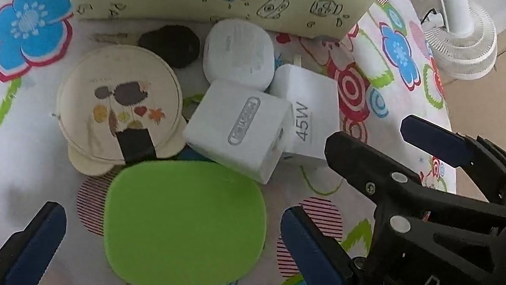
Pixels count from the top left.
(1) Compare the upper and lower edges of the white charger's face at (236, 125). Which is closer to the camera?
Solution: The lower edge
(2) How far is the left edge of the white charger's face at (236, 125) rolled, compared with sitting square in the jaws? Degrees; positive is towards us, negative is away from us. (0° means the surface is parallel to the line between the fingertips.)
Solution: -27
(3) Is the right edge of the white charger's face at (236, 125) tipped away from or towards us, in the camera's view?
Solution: Towards us
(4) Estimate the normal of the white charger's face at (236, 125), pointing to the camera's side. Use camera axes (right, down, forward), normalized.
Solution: (-0.17, -0.40, -0.90)
